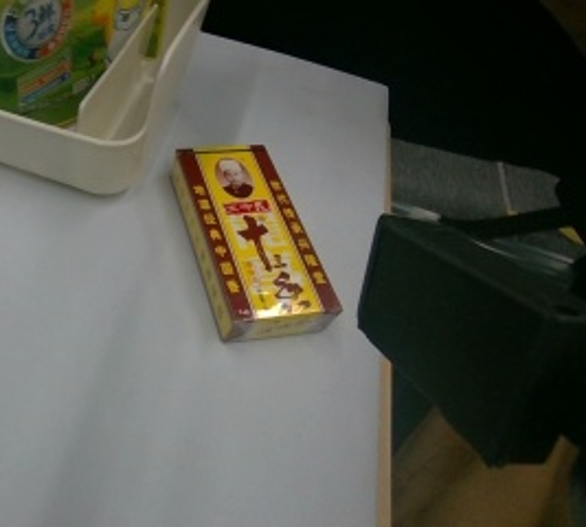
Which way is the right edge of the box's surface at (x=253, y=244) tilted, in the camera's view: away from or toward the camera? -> Away from the camera
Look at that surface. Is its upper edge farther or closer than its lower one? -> Farther
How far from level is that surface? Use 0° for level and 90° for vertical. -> 1 degree
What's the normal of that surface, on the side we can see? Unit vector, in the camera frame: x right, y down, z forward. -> [0.36, -0.57, -0.74]
